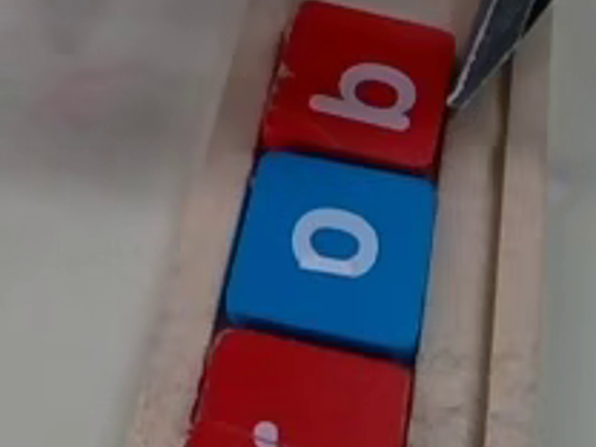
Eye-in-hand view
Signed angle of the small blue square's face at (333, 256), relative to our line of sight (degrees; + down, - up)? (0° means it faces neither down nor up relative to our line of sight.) -26
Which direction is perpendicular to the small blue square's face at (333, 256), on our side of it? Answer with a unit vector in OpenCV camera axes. [0.02, -0.46, -0.89]
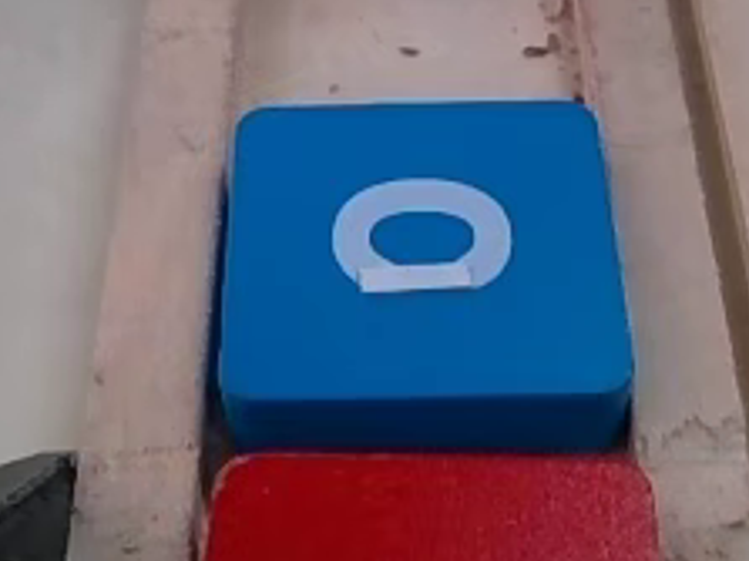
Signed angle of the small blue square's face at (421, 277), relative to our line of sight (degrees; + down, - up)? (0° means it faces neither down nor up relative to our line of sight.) -41
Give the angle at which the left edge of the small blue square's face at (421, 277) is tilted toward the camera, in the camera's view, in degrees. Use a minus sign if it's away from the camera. 4
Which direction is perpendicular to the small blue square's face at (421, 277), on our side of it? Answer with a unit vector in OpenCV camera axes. [0.03, -0.65, -0.76]
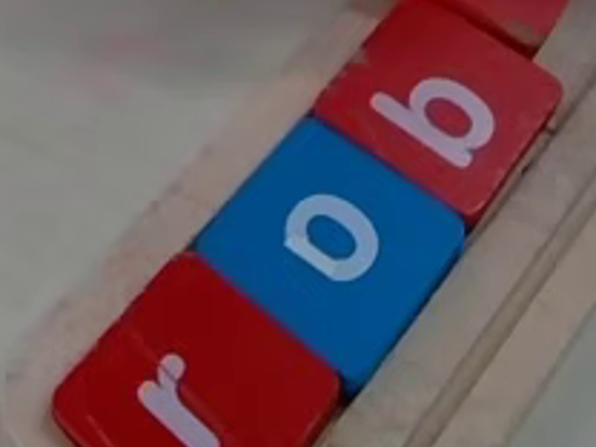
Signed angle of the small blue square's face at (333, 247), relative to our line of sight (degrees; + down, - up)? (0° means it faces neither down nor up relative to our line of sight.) -25
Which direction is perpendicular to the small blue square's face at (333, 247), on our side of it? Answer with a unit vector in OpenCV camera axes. [-0.04, -0.44, -0.90]
